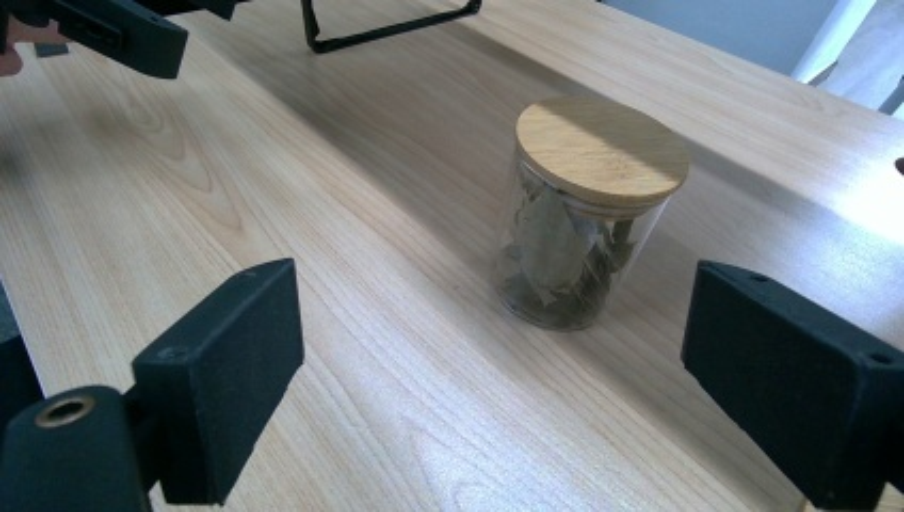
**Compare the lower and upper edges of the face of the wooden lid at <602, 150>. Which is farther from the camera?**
Upper.

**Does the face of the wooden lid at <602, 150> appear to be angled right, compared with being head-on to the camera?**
Yes.

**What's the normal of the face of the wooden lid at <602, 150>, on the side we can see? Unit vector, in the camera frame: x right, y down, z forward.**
(0.07, -0.68, -0.73)

